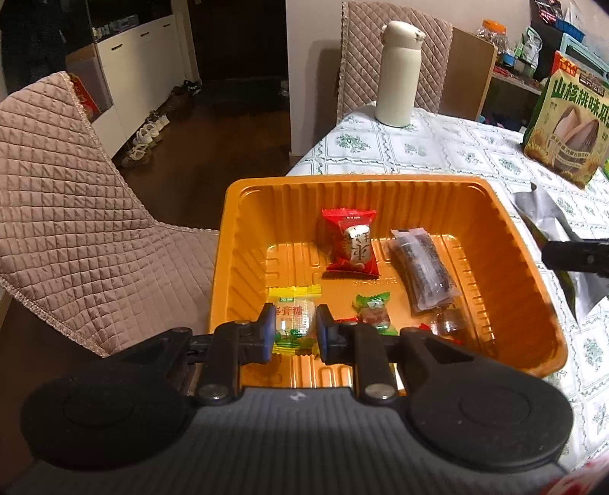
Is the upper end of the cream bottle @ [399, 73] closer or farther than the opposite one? Closer
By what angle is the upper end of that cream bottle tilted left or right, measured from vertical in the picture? Right by 7°
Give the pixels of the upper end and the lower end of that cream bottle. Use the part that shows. [405, 22] and [391, 126]
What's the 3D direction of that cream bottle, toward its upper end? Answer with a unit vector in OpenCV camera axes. [-0.01, -0.63, -0.78]
